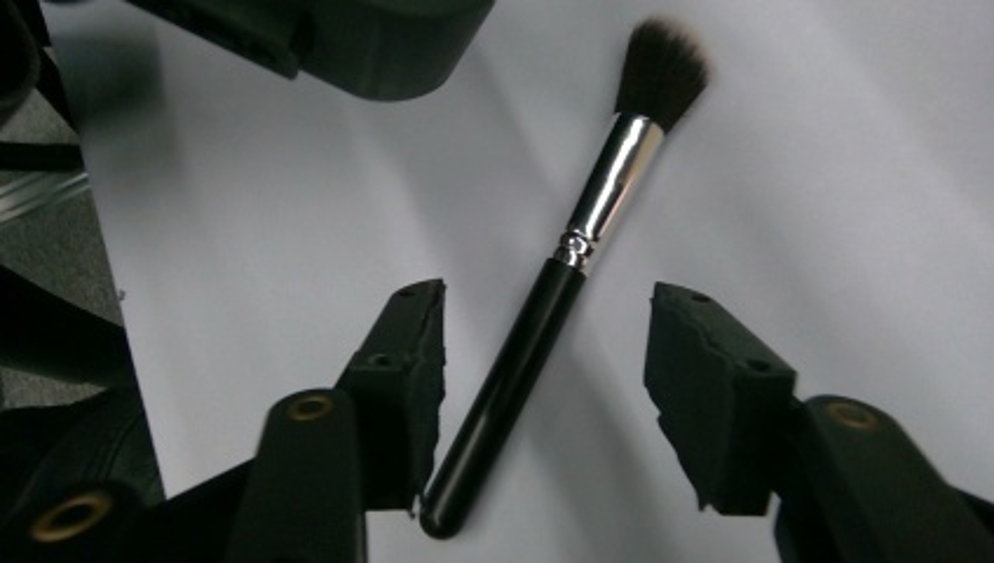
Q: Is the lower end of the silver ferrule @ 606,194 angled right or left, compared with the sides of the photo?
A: left
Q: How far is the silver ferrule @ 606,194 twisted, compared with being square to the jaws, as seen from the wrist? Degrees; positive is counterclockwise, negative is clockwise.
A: -30
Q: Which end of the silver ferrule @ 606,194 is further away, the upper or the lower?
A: upper
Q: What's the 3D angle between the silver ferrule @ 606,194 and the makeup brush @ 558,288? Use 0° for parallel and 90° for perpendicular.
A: 1 degree
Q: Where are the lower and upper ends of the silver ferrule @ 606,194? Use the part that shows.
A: 570,266 and 644,118
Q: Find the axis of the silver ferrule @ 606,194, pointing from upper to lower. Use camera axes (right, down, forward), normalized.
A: x=-0.46, y=0.88, z=-0.15
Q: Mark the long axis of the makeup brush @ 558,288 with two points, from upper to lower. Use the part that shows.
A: 689,30 and 432,535
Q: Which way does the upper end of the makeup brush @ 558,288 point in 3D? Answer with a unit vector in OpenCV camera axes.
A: x=0.46, y=-0.87, z=0.16
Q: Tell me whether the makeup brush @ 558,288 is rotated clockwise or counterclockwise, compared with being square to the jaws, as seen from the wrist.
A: clockwise
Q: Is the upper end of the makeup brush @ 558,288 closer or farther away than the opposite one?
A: farther away
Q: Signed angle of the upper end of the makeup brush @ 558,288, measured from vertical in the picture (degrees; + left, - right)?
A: -27
